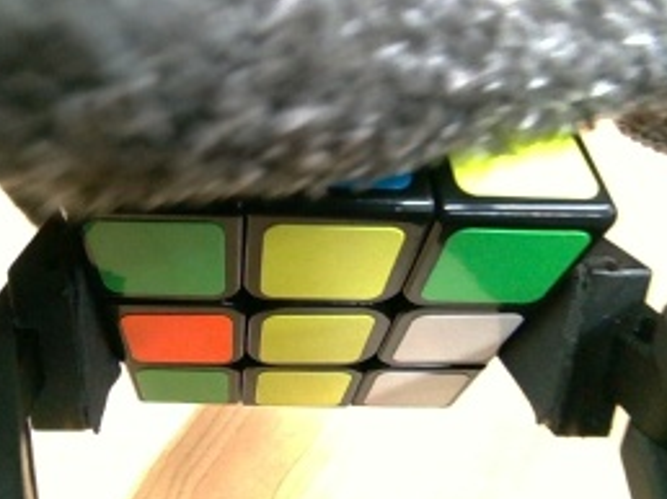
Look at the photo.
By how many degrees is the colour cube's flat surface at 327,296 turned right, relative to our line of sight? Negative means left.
8

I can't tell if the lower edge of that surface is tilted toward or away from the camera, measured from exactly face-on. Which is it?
away from the camera

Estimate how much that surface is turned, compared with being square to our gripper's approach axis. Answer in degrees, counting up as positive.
-28

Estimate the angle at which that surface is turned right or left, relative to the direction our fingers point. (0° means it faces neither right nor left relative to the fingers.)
1 degree left

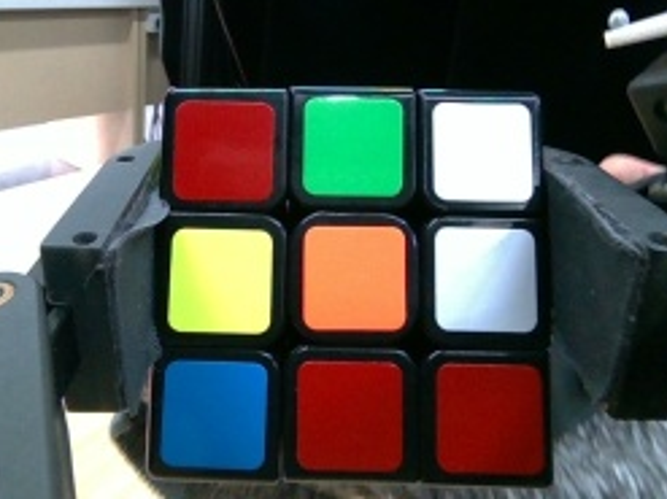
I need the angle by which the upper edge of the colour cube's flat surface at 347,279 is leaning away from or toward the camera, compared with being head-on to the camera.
5 degrees toward the camera

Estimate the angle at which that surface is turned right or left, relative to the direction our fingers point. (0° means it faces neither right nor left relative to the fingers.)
4 degrees left

